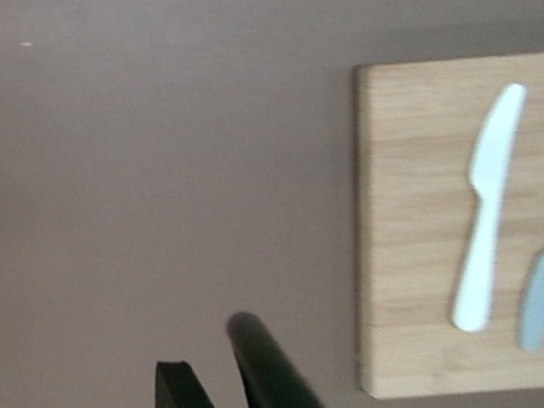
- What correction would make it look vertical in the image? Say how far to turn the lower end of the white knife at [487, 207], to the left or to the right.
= Turn it 8 deg right.
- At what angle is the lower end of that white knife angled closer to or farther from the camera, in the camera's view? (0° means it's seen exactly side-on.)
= 8 deg farther.
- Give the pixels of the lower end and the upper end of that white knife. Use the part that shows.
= [469, 332] and [504, 83]
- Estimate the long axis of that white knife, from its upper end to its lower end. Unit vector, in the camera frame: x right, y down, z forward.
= [-0.12, 0.98, 0.17]
